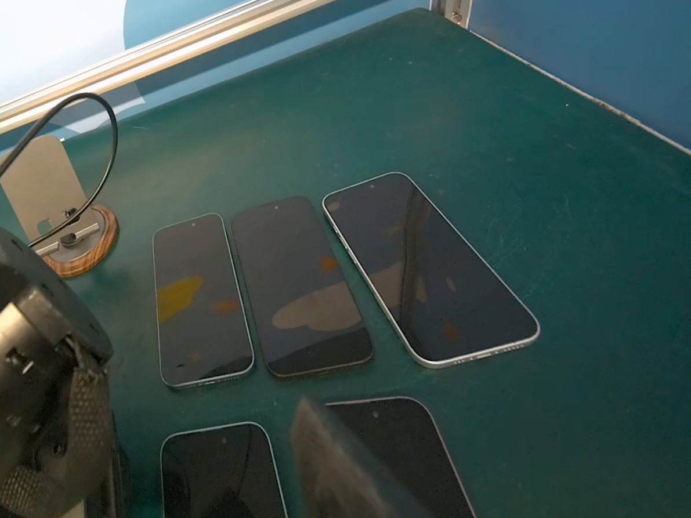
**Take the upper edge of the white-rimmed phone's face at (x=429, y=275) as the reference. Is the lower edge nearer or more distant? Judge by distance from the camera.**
nearer

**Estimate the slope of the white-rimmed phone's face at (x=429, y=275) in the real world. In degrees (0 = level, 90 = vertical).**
1 degree

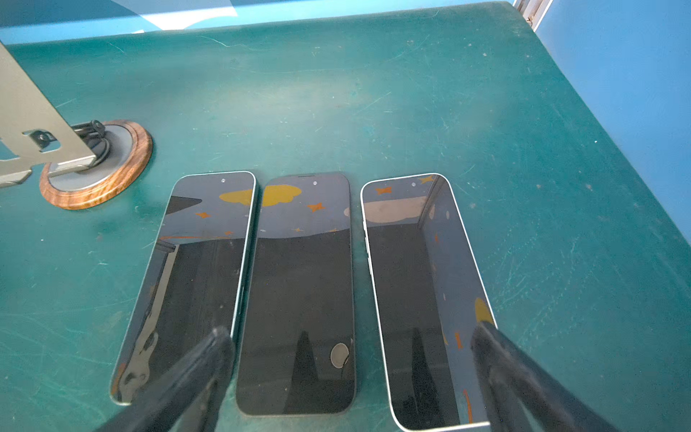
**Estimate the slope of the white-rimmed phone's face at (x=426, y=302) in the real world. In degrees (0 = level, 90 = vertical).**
1 degree

